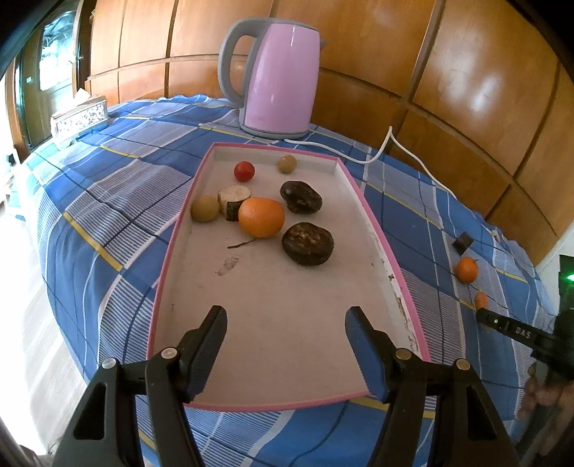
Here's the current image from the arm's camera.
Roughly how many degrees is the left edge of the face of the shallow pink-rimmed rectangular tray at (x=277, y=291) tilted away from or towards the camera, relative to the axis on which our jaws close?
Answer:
Towards by 10 deg.
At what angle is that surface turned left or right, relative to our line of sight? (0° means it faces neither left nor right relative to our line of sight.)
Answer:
Right by 10 deg.
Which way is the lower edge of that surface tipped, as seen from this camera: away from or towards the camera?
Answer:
Towards.
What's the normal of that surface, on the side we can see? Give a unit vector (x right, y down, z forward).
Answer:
x=0.19, y=-0.69, z=-0.70
